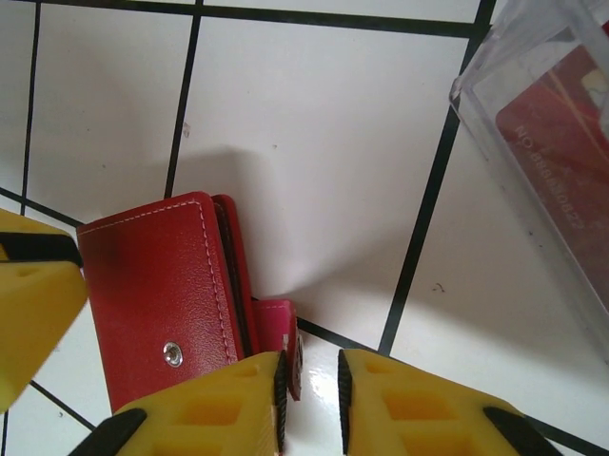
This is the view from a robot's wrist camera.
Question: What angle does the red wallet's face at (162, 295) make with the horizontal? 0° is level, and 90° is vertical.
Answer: 3 deg

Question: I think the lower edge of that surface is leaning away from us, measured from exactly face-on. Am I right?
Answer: yep

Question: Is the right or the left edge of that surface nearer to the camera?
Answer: the right edge

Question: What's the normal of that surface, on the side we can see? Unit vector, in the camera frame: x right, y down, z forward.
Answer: (-0.42, 0.13, -0.90)

